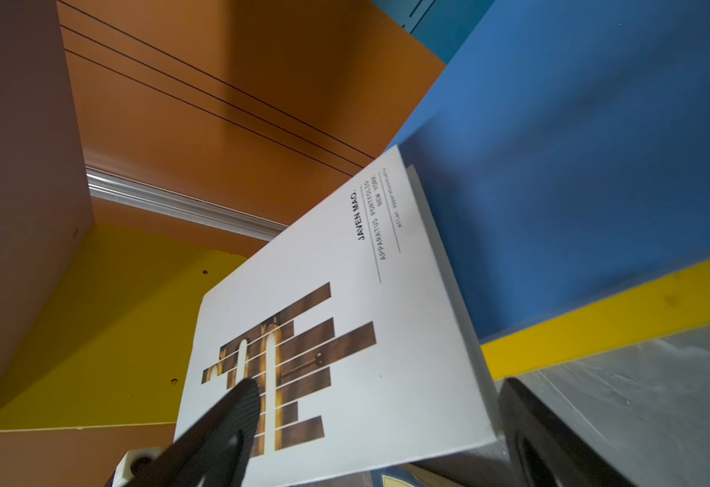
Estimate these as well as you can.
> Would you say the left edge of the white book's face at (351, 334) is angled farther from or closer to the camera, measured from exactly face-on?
Farther.
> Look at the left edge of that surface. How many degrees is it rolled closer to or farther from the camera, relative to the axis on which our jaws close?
Farther by 37 degrees.
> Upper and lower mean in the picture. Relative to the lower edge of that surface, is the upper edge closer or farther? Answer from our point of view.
Farther.
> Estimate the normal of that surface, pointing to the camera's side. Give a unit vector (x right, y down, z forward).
x=-0.66, y=-0.36, z=-0.66
